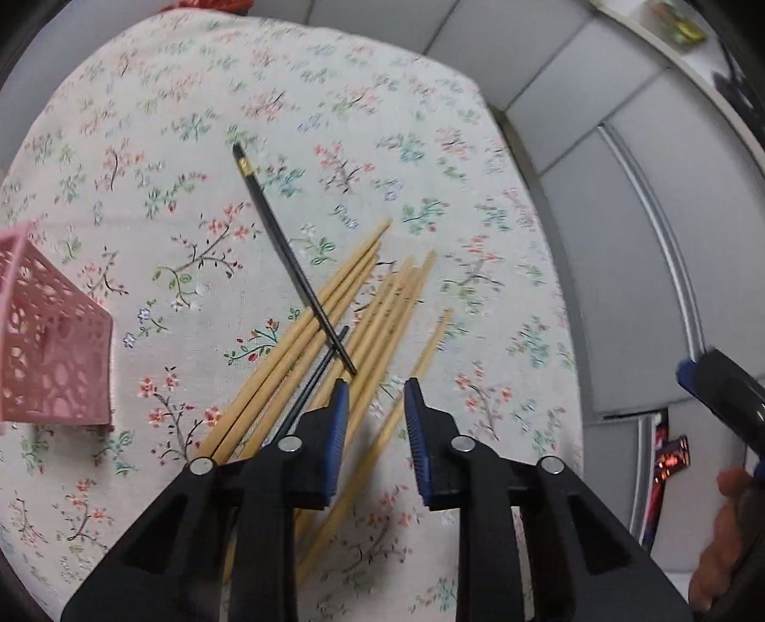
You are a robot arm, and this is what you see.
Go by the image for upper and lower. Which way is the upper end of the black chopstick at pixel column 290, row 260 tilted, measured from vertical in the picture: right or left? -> Left.
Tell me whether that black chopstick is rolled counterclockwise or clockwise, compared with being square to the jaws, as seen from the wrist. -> Counterclockwise.
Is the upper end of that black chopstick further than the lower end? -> Yes.
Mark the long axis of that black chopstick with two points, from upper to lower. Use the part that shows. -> column 233, row 143 and column 354, row 375
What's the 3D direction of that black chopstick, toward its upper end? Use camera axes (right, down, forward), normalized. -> (-0.51, -0.85, 0.12)
